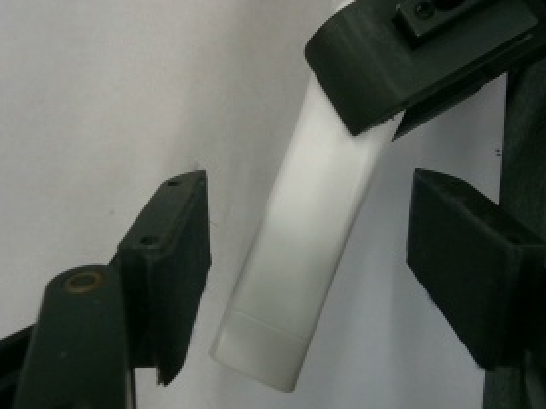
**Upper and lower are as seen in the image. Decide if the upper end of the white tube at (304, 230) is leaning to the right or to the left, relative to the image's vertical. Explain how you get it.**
Ends: upper (355, 92); lower (250, 376)
Result: right

